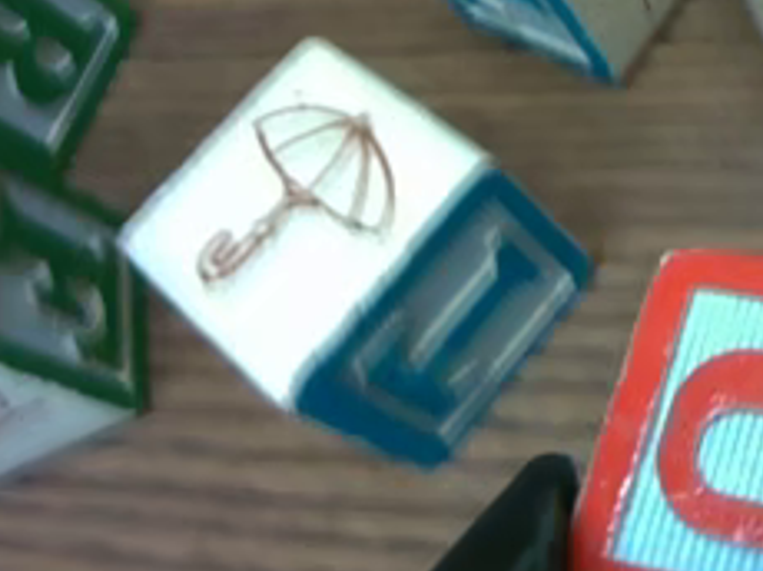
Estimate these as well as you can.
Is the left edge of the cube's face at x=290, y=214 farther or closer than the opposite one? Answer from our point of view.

Farther

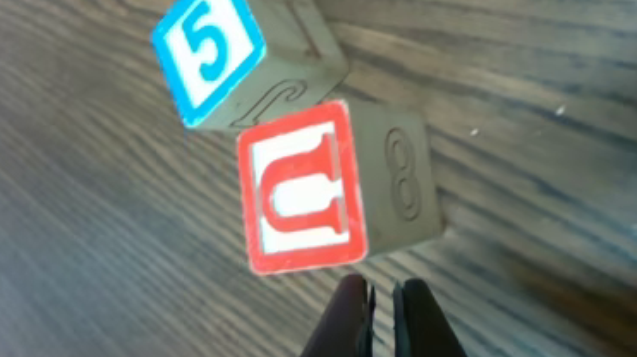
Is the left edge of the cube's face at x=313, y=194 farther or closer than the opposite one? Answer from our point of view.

Farther

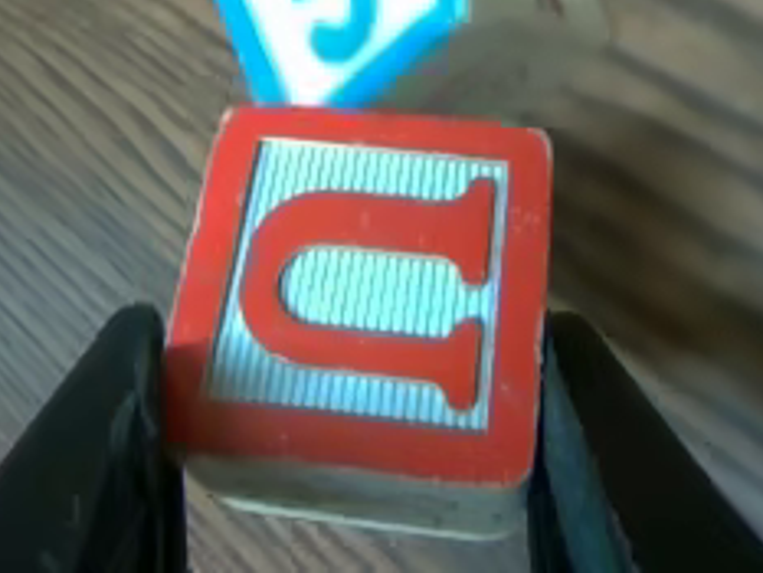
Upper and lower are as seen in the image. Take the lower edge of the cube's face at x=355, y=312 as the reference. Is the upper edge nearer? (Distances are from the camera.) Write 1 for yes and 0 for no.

0

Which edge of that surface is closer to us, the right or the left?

The right edge

